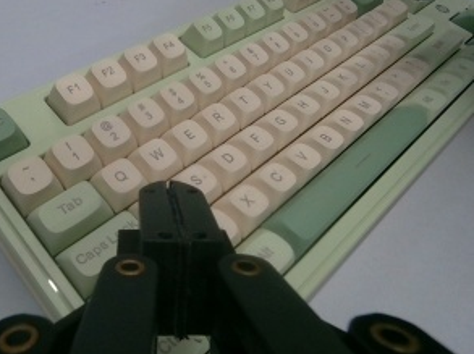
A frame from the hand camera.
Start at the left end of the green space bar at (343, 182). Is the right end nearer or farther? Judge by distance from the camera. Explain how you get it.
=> Ends: right (421, 107); left (278, 244)
Axis, left to right (right, down, forward): [0.61, -0.48, 0.63]
Result: Farther
